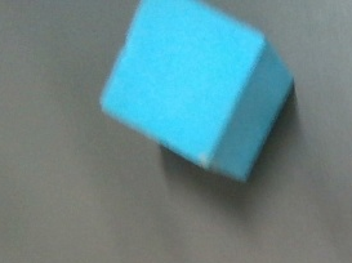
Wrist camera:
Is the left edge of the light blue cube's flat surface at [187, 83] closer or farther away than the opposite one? Farther away
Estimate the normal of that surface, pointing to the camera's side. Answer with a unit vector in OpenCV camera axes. x=-0.40, y=-0.16, z=-0.90
